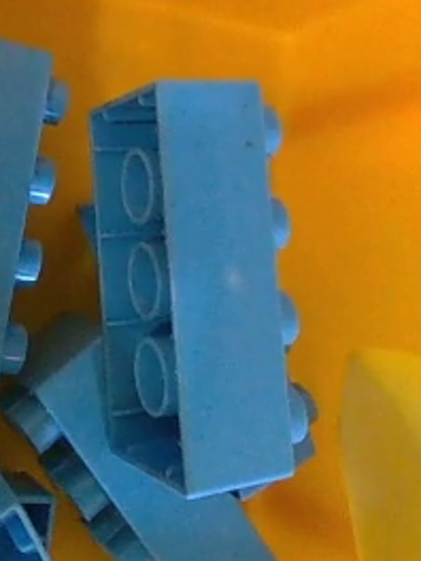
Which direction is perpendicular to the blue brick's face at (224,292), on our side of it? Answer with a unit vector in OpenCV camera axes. x=0.43, y=0.04, z=-0.90
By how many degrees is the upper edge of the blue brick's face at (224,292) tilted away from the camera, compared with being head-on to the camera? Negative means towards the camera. -3
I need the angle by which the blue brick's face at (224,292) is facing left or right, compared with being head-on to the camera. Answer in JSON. {"direction": "right", "degrees": 26}
